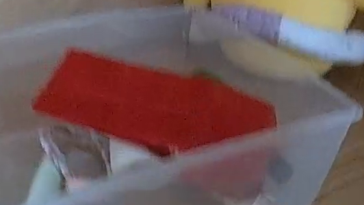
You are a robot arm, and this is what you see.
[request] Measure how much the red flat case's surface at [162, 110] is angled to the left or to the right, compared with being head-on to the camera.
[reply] 3° right.
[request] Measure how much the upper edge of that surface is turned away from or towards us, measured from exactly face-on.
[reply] 43° away.
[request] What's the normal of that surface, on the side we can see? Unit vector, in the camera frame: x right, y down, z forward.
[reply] [0.07, -0.70, -0.72]
